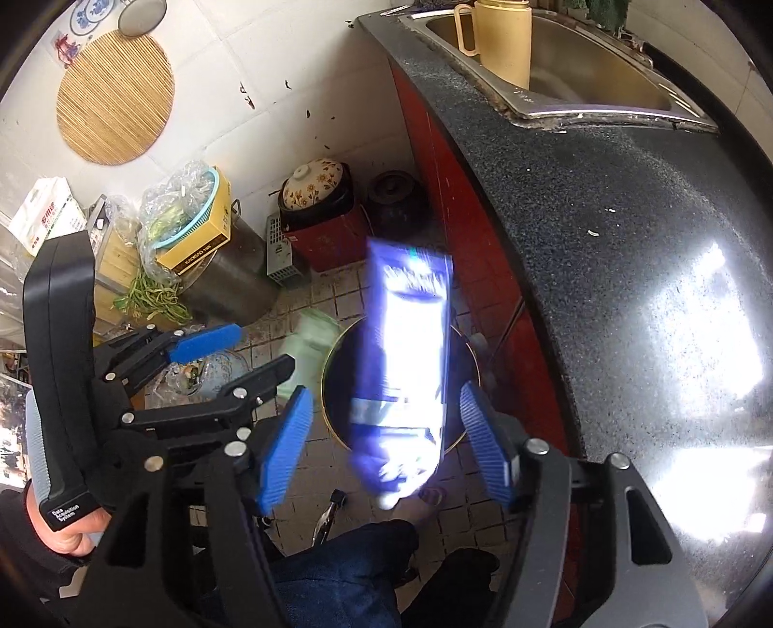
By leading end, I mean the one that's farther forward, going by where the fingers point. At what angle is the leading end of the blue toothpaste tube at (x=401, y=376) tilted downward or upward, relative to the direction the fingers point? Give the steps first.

Ends: upper (x=411, y=242); lower (x=388, y=509)
Axis, lower to upper (right, down, forward): x=0.09, y=-0.97, z=0.23
Fingers: x=0.00, y=-0.25, z=0.97
Result: Upward by 63 degrees.

